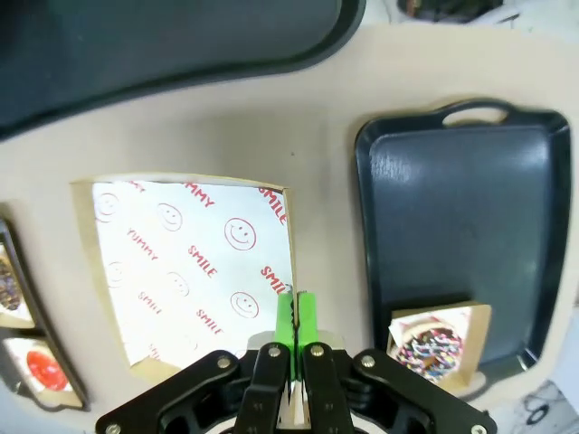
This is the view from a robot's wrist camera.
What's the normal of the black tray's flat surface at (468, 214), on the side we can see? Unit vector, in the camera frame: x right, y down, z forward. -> (-0.02, 0.27, -0.96)
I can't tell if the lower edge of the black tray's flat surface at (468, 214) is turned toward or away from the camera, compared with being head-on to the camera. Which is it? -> away from the camera
